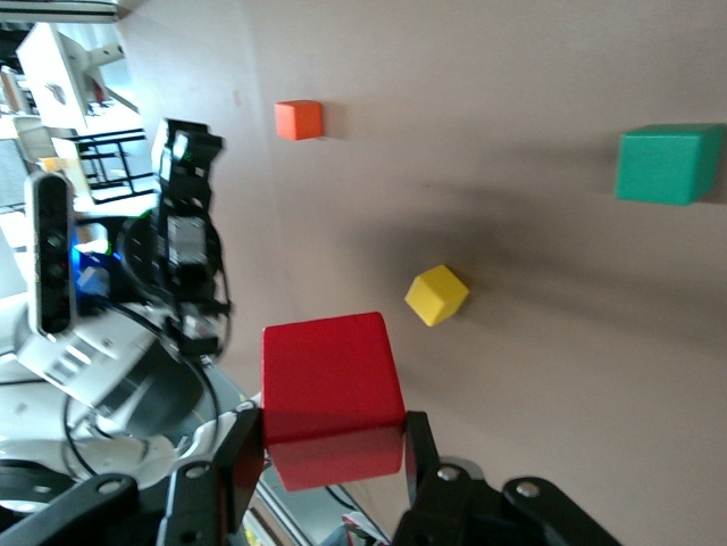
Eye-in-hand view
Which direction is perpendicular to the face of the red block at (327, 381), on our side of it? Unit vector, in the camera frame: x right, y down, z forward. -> (-0.04, -0.79, -0.62)
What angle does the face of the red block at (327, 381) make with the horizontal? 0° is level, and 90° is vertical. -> 82 degrees
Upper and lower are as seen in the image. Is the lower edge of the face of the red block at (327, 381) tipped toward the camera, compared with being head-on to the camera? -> Yes
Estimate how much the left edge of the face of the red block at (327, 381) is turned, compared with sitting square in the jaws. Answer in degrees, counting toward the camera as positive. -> -2
